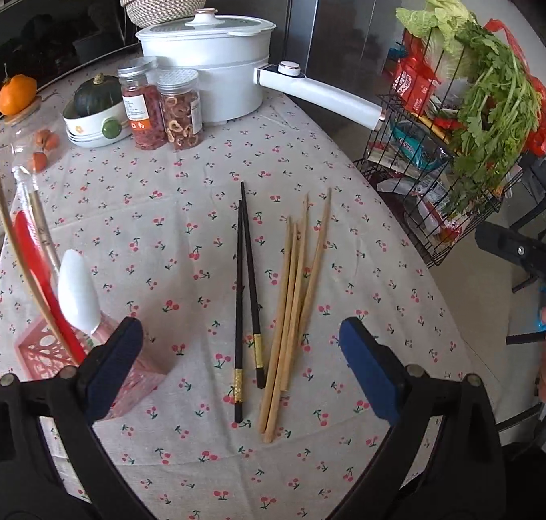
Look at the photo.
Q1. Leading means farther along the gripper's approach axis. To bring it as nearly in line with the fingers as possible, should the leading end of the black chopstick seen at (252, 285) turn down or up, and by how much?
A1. Turn it down by 44 degrees.

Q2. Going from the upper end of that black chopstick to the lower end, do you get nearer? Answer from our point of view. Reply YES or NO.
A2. YES

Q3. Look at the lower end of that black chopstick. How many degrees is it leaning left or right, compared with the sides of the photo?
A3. Right by 5 degrees.

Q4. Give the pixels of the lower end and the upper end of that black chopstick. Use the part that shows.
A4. (261, 388) and (241, 181)

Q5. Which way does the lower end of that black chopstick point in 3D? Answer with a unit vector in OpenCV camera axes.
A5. x=0.13, y=0.87, z=-0.47

